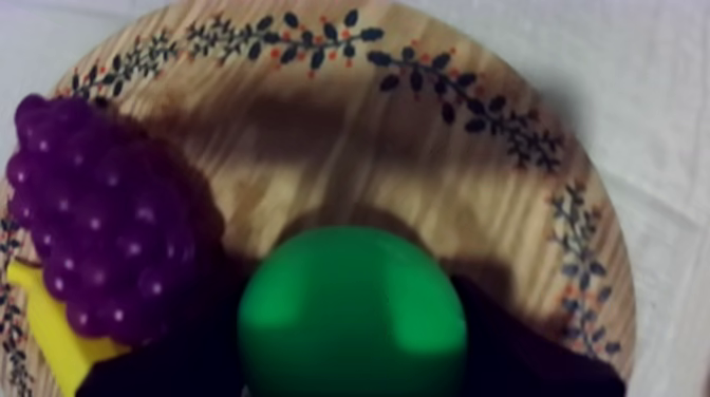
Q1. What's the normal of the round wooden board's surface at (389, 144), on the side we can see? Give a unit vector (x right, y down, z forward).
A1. [-0.13, 0.04, -0.99]

